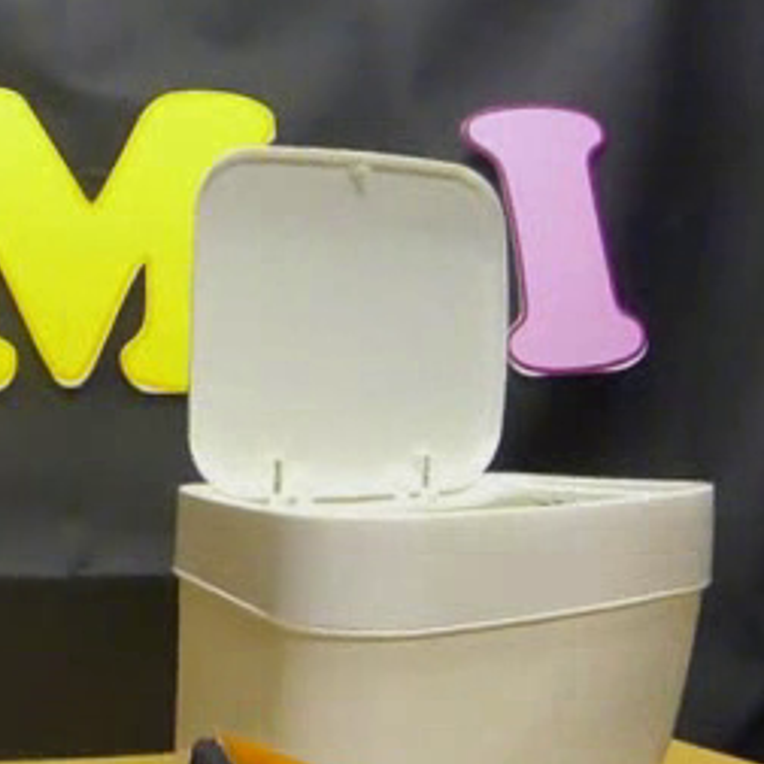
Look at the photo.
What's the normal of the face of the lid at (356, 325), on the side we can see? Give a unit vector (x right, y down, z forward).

x=0.49, y=0.02, z=-0.87

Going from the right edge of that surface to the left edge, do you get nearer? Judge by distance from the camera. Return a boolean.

True

